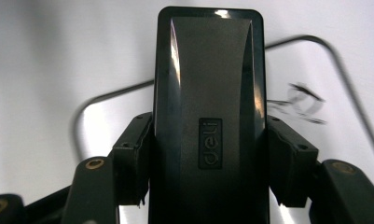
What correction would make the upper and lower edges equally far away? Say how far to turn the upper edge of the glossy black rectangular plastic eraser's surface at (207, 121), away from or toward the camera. turn it 4° toward the camera
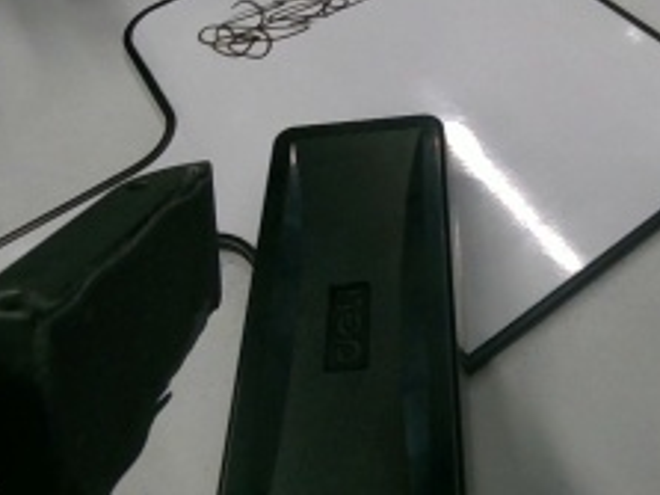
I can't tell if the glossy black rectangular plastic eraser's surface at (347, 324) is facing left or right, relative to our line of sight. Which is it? left
